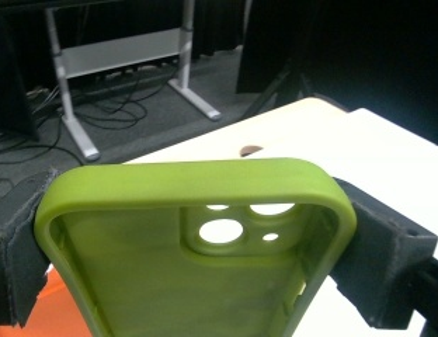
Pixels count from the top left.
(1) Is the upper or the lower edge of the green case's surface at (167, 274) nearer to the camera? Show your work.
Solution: Normal (right, down, forward): [0.17, 0.59, -0.79]
Result: upper
